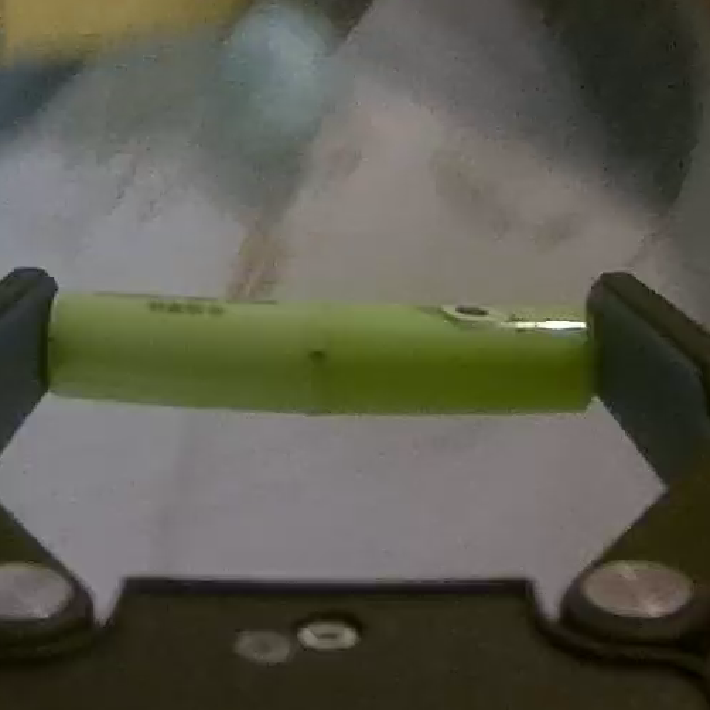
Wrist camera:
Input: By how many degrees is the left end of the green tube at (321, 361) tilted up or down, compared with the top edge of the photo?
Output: Up by 2°.
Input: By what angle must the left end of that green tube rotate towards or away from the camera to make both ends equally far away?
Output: Turn it towards the camera by 2°.
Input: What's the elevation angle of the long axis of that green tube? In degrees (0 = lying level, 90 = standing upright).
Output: 10°.
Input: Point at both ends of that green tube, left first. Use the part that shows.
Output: (48, 344) and (593, 363)
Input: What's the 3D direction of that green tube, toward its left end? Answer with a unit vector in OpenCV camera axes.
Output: x=-1.00, y=-0.03, z=-0.01
